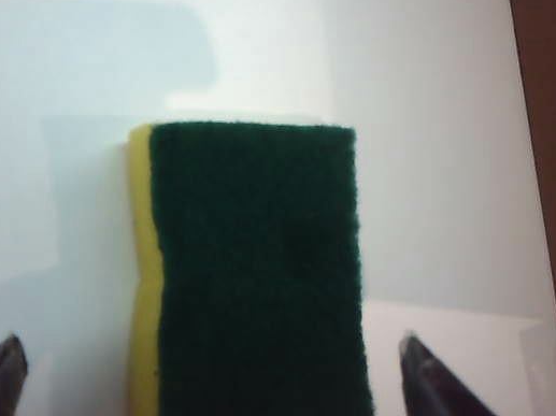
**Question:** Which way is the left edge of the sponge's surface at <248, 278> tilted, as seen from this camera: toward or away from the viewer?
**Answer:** toward

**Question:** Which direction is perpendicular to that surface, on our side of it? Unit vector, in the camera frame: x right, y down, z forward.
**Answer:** x=0.53, y=-0.01, z=-0.85

